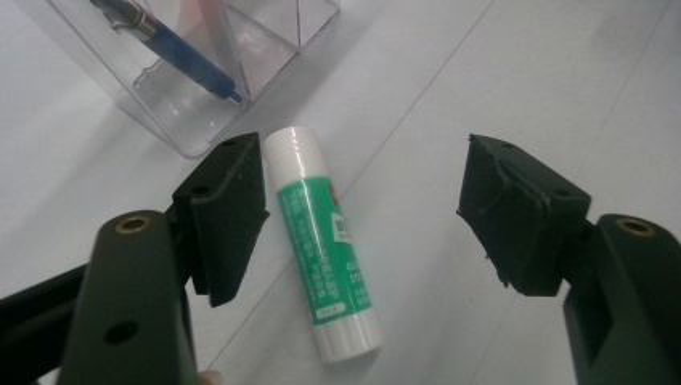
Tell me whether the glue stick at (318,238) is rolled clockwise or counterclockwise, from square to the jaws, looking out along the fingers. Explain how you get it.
Ends: upper (285,128); lower (354,356)
Axis, lower to upper (right, down, forward): [-0.30, -0.91, 0.28]
Fingers: [0.00, -0.30, 0.95]
Result: counterclockwise

